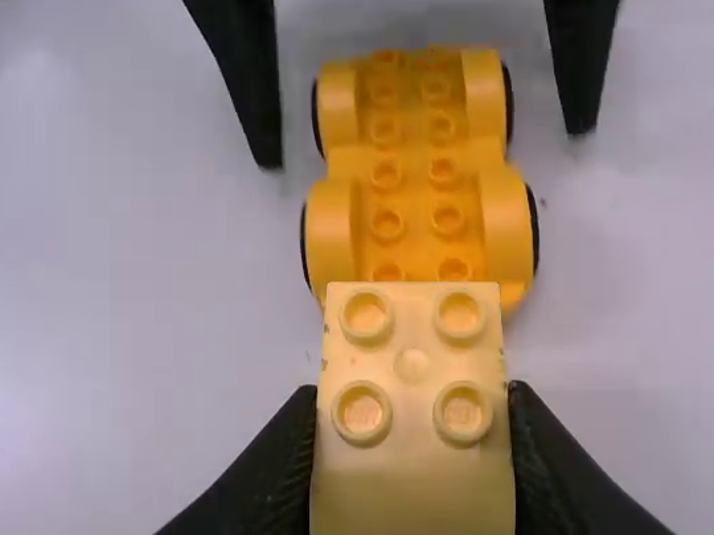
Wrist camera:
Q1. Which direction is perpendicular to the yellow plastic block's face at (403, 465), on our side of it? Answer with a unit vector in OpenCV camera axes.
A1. x=-0.11, y=-0.34, z=-0.93

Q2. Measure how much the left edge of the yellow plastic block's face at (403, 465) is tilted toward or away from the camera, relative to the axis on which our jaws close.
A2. 0°

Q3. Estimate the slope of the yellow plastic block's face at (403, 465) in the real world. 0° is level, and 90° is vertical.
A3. 8°

